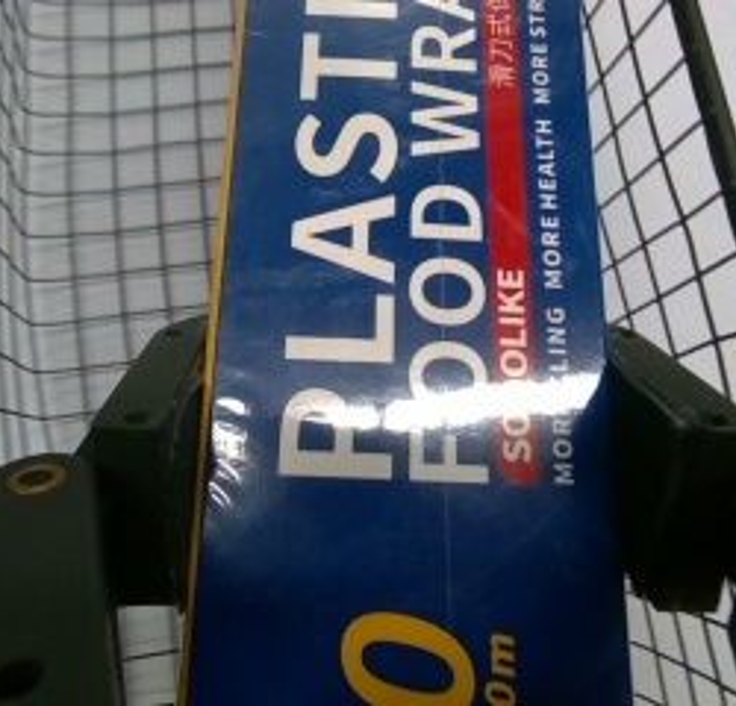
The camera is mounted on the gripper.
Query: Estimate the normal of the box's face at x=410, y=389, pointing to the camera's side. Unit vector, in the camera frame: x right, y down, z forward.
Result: (0.04, -0.26, -0.96)
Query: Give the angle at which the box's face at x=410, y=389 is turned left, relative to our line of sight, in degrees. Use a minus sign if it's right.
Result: -6
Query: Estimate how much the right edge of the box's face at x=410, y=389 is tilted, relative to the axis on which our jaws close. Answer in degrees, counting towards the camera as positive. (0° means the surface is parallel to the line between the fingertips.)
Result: 1
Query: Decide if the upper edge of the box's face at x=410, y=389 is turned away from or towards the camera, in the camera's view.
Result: Away
